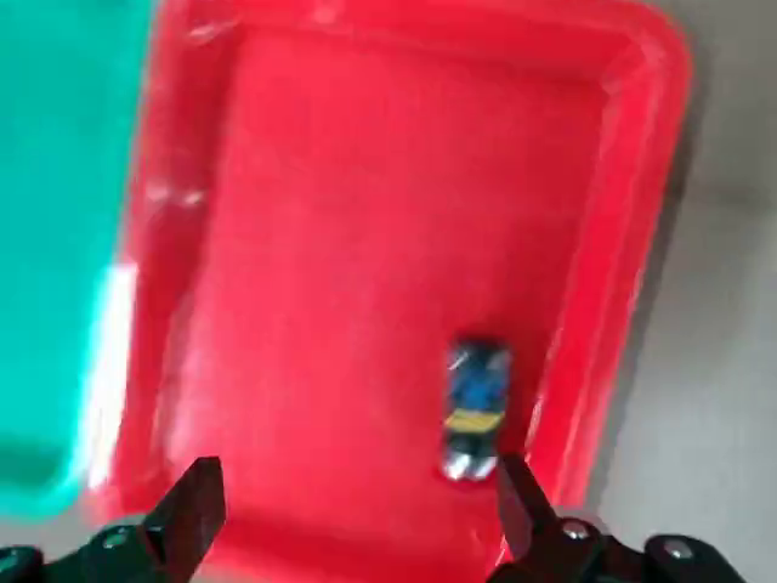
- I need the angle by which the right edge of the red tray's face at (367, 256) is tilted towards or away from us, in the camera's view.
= Towards us by 8 degrees
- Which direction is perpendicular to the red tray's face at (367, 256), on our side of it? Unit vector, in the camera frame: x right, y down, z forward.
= [-0.09, 0.07, -0.99]
